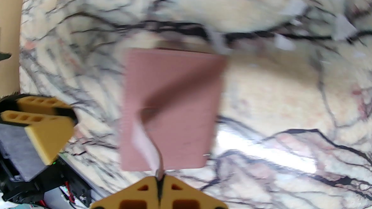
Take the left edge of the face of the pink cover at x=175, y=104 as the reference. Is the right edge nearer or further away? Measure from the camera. further away
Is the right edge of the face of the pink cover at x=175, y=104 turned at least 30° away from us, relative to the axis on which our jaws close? no
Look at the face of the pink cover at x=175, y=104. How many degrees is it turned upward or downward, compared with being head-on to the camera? 21° down
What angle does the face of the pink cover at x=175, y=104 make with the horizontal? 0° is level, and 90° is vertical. 48°
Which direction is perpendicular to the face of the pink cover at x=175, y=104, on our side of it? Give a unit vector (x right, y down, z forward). x=0.35, y=0.35, z=-0.87
